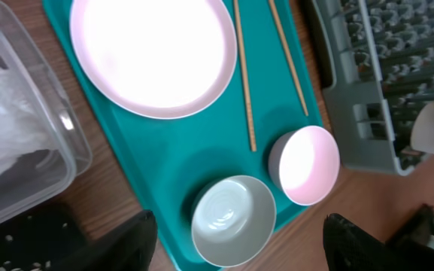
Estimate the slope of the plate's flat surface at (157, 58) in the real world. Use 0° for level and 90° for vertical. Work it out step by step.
Normal (right, down, forward): (0.36, 0.04, -0.93)
Up: (0.36, 0.06, -0.93)
Result: 1°.
